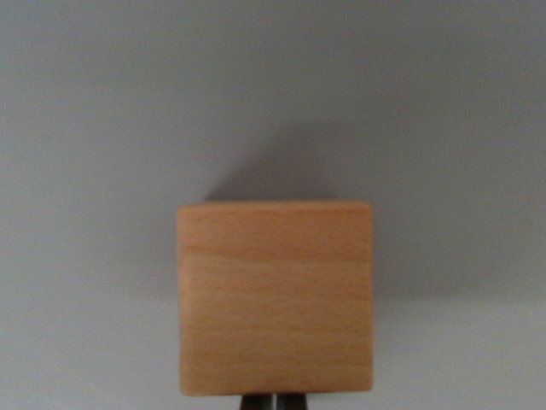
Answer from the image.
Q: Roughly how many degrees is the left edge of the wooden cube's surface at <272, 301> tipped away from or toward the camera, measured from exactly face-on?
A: 1 degree away
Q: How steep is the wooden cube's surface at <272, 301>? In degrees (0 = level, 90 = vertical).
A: 2 degrees
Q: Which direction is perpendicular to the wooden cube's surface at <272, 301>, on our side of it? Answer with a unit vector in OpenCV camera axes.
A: [-0.02, 0.06, -1.00]
